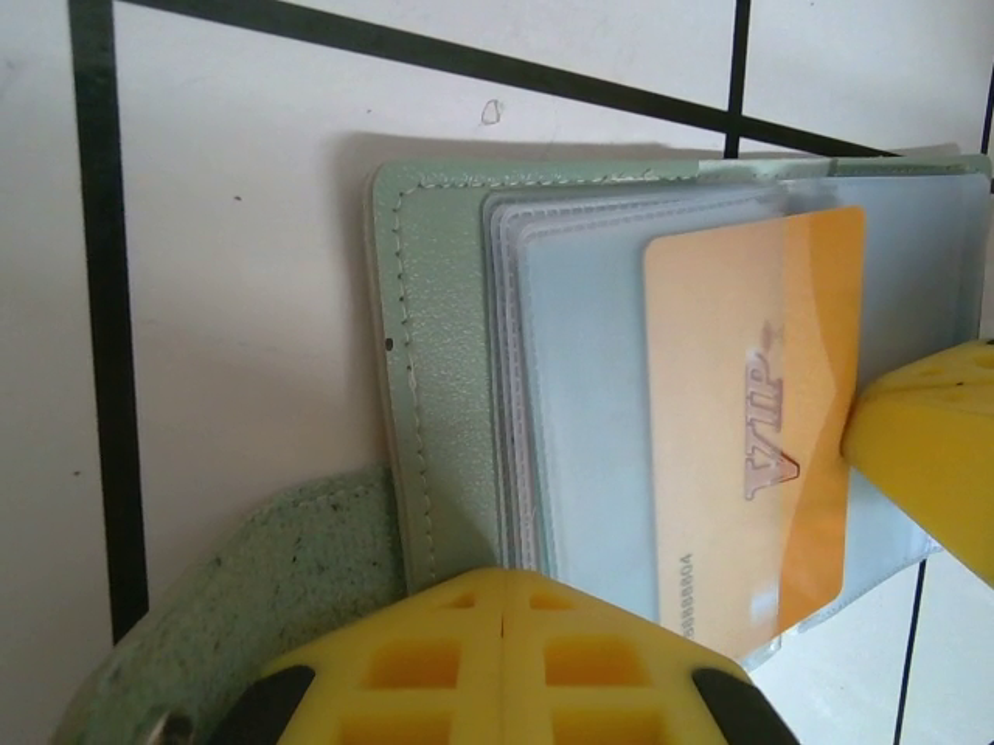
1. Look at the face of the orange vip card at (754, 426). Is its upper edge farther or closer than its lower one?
Closer.
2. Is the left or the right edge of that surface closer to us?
Left.
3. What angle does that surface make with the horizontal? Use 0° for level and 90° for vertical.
0°.
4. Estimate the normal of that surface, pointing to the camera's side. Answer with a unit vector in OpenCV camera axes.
(0.51, 0.14, -0.85)
